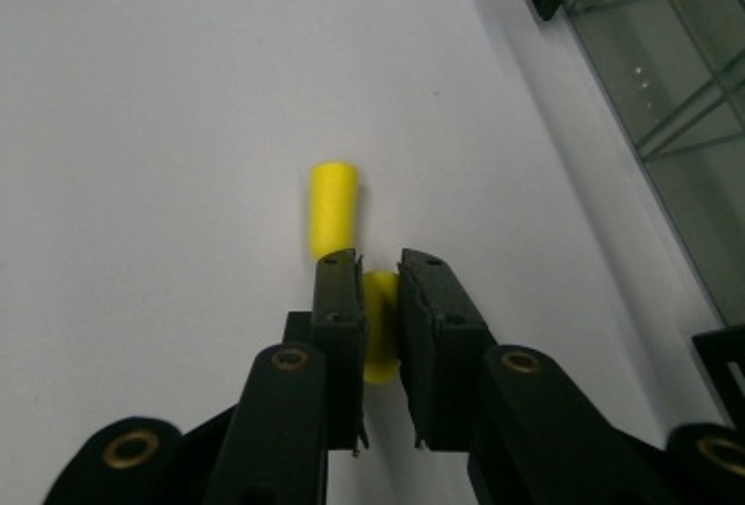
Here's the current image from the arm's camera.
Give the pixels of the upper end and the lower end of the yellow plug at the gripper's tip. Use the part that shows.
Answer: (x=381, y=270) and (x=381, y=384)
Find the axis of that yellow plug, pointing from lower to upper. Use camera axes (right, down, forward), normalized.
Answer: (0.00, -0.96, 0.30)
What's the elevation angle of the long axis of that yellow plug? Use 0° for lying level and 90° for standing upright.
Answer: 2°
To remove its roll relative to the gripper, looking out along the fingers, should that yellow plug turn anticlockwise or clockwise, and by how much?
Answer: Turn it anticlockwise by 2°
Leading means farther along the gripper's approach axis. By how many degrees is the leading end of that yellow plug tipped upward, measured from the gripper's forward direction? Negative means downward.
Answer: 55
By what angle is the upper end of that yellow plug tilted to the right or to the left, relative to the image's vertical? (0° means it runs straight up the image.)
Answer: 0°
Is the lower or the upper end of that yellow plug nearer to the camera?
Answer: The lower end
